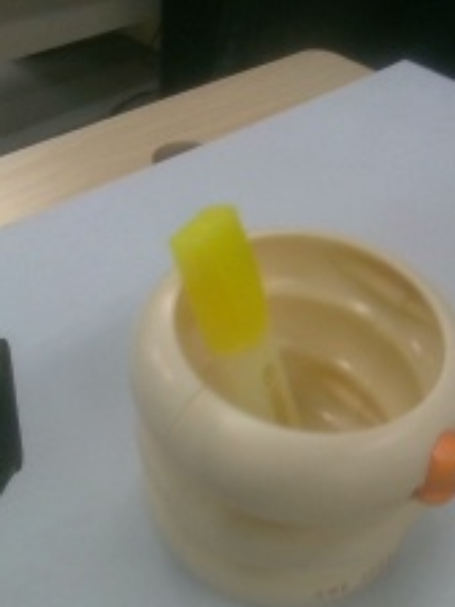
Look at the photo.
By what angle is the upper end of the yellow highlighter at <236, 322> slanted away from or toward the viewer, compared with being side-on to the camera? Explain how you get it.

Ends: upper <198, 211>; lower <273, 433>
Axis, lower to upper (right, down, forward): x=-0.29, y=-0.84, z=-0.47
Result: Toward by 31 degrees.

